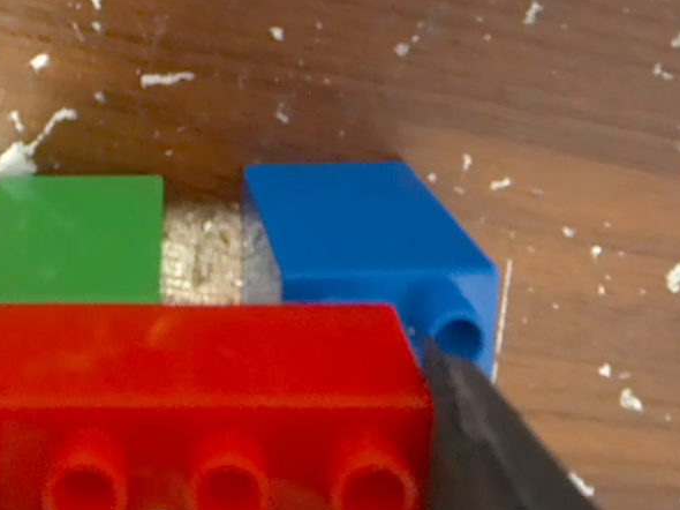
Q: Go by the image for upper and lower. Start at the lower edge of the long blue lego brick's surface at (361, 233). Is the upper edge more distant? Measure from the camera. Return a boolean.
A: True
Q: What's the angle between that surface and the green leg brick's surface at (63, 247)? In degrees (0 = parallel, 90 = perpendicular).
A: 3°
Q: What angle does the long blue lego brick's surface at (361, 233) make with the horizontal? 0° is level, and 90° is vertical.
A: 87°
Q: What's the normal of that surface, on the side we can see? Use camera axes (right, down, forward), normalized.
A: (0.06, -0.87, -0.50)
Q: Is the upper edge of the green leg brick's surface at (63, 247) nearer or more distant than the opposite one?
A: More distant
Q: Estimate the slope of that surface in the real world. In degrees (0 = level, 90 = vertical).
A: 86°
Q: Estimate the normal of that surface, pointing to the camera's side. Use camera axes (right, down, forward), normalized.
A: (0.11, -0.86, -0.50)
